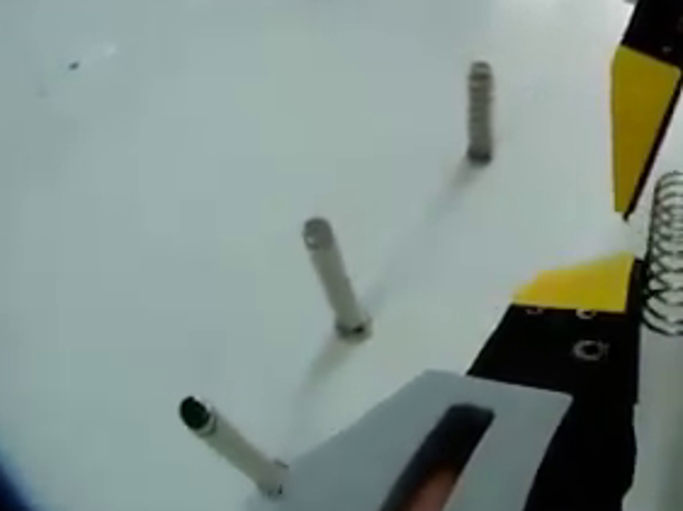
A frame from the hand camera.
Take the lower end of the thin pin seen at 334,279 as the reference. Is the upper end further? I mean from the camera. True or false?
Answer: false
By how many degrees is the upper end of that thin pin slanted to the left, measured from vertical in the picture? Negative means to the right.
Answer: 22
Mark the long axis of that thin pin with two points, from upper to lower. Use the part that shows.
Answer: 313,219 and 360,338
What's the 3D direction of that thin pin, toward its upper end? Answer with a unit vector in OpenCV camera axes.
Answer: [-0.19, -0.63, -0.75]
